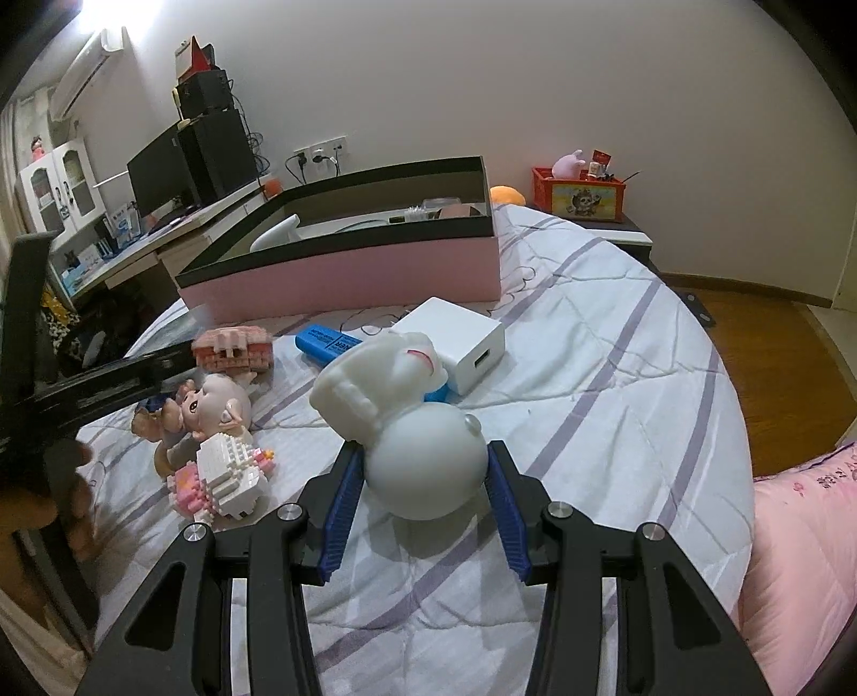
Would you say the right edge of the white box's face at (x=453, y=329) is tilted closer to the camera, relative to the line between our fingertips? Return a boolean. true
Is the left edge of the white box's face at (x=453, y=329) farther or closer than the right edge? farther
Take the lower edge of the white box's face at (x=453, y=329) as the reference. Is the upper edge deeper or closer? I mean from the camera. deeper
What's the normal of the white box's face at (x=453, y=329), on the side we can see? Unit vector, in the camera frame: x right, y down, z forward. (-0.16, -0.74, -0.65)
